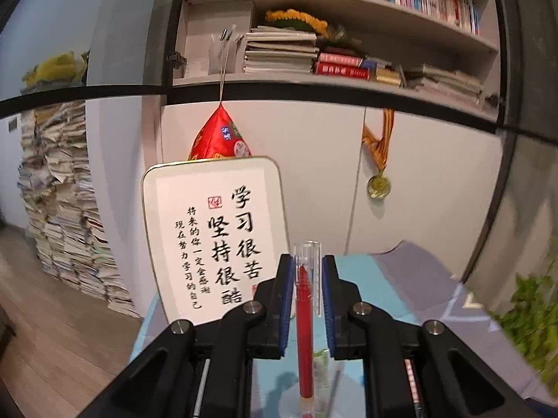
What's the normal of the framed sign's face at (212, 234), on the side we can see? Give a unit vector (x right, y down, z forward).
(0.30, -0.03, -0.95)
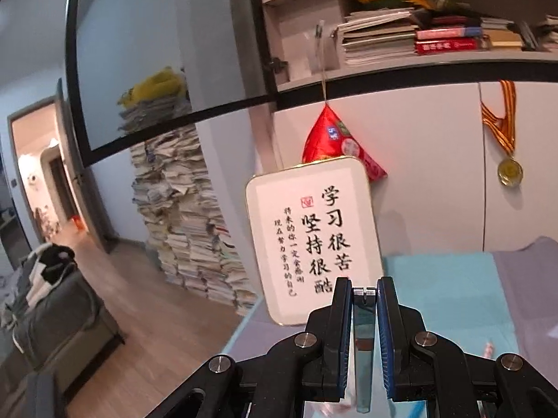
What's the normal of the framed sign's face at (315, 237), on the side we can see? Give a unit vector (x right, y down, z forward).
(-0.31, -0.02, -0.95)
